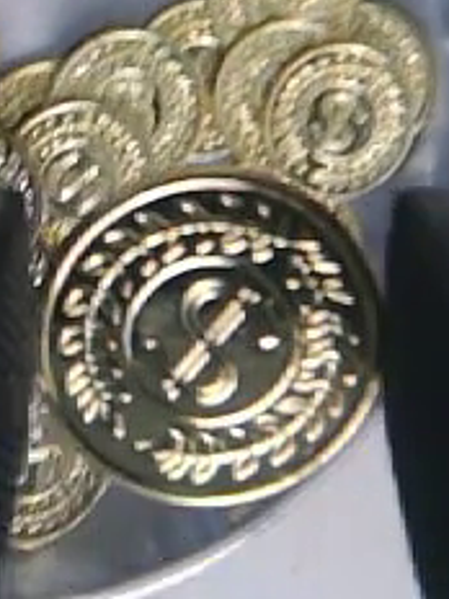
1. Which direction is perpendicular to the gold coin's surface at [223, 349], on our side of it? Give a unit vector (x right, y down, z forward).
[-0.01, 0.26, -0.97]
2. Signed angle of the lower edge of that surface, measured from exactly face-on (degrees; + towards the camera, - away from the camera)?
-17
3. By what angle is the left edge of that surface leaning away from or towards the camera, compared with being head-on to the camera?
1 deg away from the camera.
